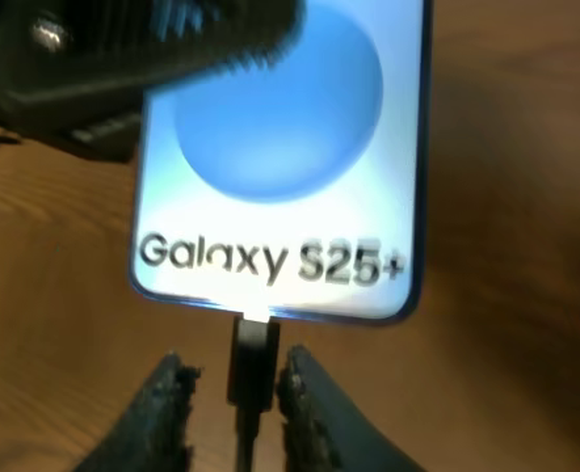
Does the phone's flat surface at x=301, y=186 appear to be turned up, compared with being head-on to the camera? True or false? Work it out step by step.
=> Normal (right, down, forward): (-0.16, -0.09, -0.98)
Result: true
